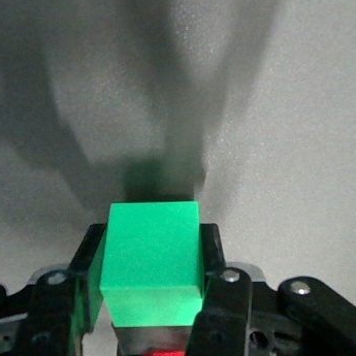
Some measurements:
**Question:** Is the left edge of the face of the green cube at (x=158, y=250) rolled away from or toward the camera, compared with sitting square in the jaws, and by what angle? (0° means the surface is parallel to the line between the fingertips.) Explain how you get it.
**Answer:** Normal (right, down, forward): (0.00, -0.68, -0.73)
Line between the fingertips: (1.00, -0.02, -0.01)
Result: 1° toward the camera

